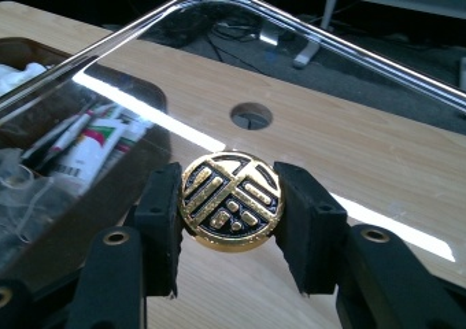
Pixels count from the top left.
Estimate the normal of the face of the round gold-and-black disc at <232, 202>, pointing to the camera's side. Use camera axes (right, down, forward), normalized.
(0.00, -0.53, -0.85)
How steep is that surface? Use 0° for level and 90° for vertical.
9°
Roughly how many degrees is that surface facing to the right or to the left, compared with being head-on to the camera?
0°
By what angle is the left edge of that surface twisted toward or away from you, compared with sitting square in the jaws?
Away from me by 6°
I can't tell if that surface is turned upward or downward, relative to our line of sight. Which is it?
Upward
